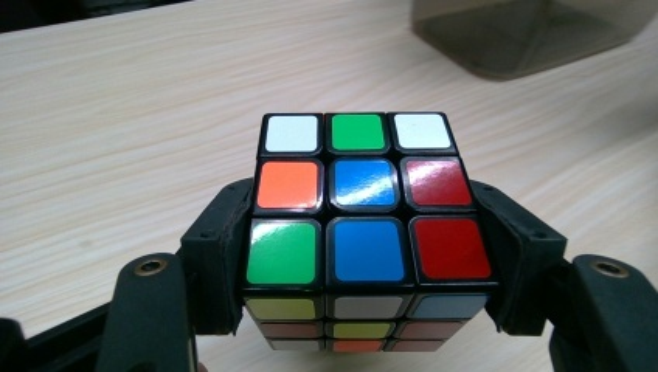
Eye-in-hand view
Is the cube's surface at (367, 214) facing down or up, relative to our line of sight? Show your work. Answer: Normal (right, down, forward): x=0.00, y=-0.57, z=-0.82
Result: Up
